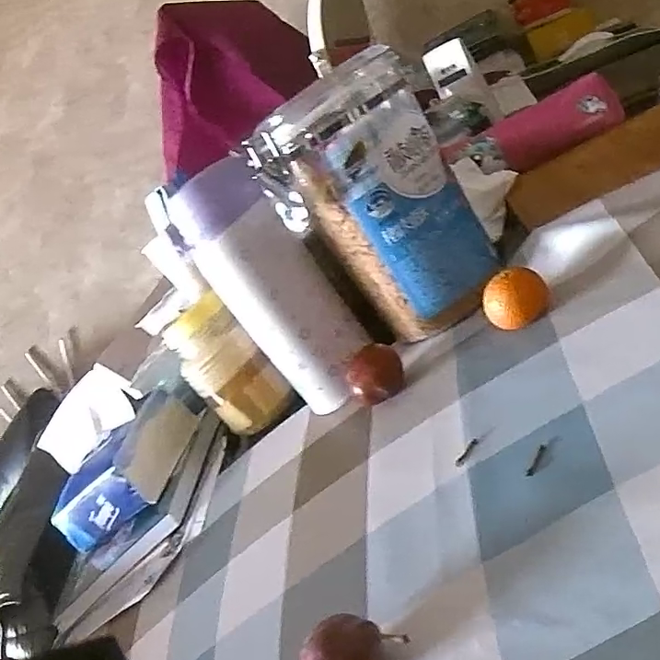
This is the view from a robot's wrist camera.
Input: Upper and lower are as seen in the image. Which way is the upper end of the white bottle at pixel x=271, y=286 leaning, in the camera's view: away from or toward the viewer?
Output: toward
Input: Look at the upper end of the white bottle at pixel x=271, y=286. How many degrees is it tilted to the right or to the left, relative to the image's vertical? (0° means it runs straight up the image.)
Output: left by 35°
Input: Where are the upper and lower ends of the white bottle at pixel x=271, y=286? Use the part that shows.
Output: x=196, y=175 and x=353, y=395
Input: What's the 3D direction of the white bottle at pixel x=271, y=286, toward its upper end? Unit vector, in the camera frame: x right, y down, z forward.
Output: (-0.60, -0.76, -0.24)
